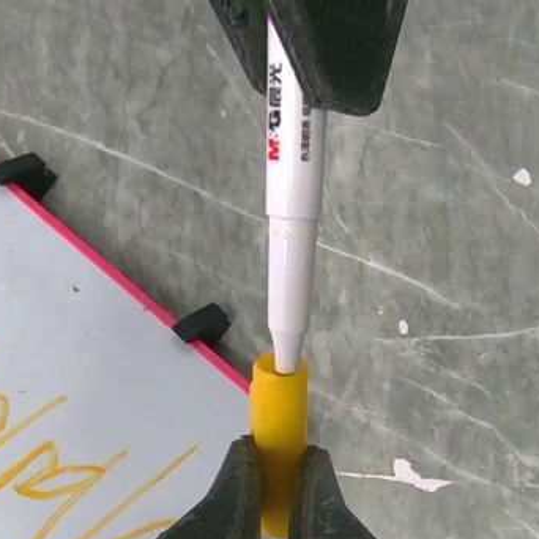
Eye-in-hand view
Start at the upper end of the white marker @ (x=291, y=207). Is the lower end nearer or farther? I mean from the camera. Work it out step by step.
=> Ends: lower (x=290, y=372); upper (x=293, y=21)
Axis, upper to lower (right, down, forward): x=0.00, y=0.96, z=0.29
Result: Farther.
